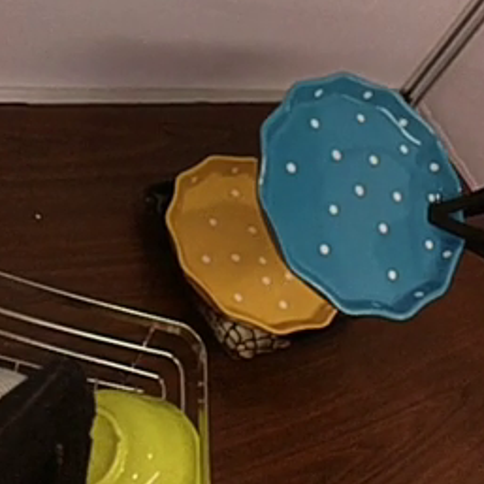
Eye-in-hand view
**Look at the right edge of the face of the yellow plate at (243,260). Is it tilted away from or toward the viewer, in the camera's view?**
away from the viewer

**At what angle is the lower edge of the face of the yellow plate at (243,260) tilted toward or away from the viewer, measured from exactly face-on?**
toward the viewer by 35 degrees

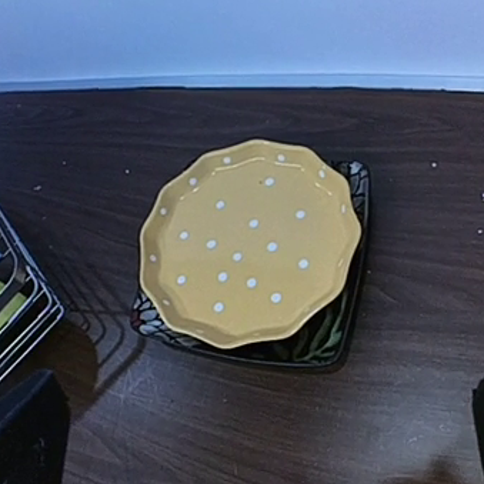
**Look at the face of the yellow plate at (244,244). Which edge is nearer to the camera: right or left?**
the right edge

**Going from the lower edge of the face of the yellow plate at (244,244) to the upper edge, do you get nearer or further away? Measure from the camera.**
further away

